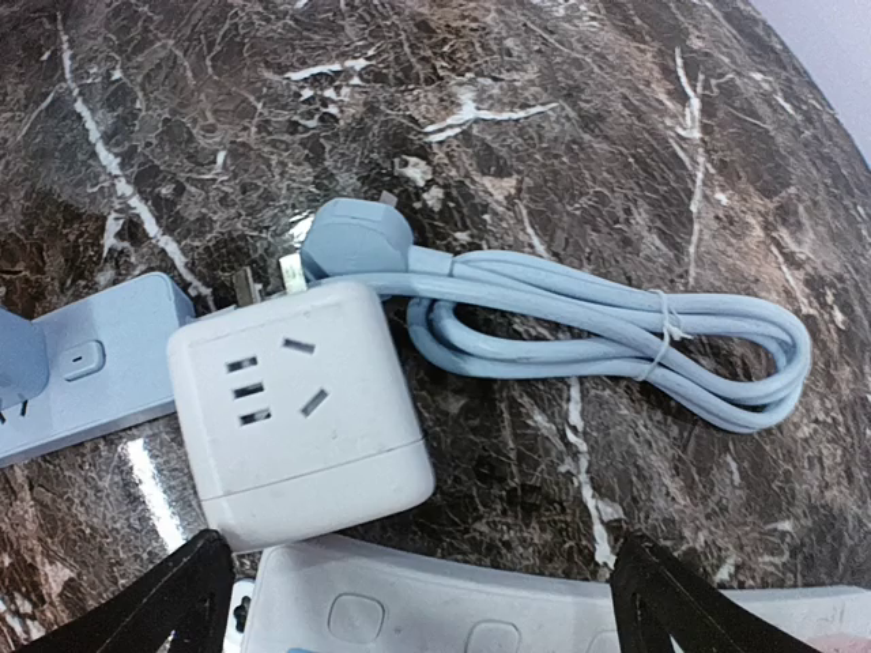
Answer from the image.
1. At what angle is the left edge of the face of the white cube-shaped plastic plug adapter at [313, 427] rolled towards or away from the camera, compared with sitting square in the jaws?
7 degrees towards the camera
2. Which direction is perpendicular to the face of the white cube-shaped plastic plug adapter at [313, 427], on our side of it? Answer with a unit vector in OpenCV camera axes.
[0.14, -0.24, -0.96]
